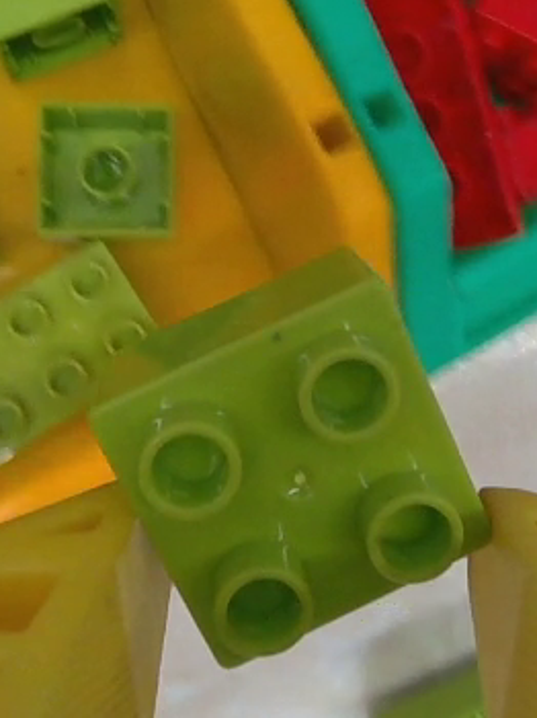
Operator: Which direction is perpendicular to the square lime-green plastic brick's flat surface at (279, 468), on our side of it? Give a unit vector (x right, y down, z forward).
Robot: x=0.09, y=0.29, z=-0.95
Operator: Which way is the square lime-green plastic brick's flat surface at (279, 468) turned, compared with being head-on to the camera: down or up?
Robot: down
